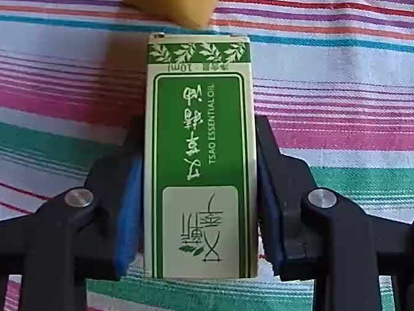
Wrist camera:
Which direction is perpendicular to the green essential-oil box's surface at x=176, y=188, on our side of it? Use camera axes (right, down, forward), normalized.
[0.01, -0.07, -1.00]

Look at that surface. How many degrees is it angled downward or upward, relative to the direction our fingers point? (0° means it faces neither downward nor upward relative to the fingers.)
Up by 38°

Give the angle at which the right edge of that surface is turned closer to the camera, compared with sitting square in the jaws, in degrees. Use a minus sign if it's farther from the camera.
1

